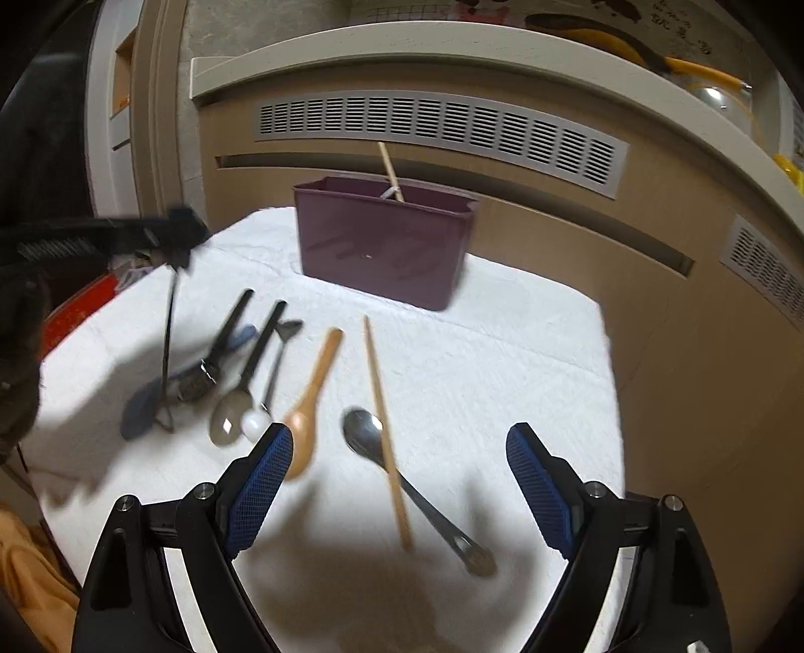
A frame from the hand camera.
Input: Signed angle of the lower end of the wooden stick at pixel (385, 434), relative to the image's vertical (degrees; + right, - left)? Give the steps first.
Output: Ends: lower (408, 550); upper (365, 315)
Result: 10
